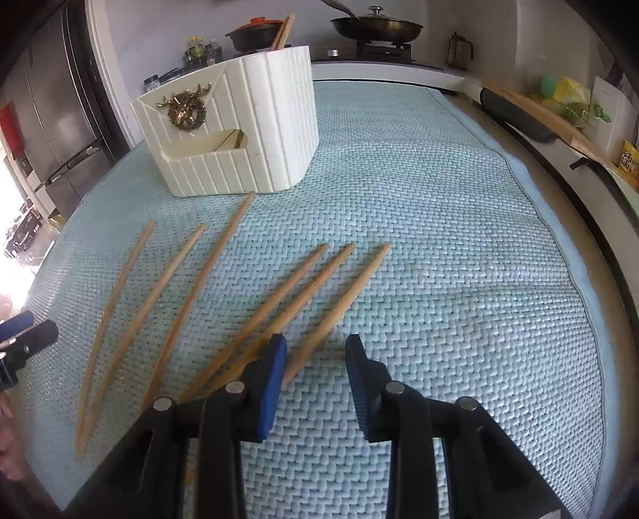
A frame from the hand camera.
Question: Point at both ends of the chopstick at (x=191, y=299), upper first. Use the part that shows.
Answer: (x=254, y=192) and (x=144, y=412)

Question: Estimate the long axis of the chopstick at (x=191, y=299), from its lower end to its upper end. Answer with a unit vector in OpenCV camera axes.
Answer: [0.25, -0.77, 0.58]

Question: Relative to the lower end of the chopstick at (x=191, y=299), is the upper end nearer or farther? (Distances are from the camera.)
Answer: Farther.

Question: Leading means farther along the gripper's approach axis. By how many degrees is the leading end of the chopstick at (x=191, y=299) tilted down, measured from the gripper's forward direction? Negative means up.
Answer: -42

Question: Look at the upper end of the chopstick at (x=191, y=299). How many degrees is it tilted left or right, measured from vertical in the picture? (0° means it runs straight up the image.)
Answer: 27° right.

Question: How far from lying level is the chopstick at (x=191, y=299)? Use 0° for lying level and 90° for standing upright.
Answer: 0°.

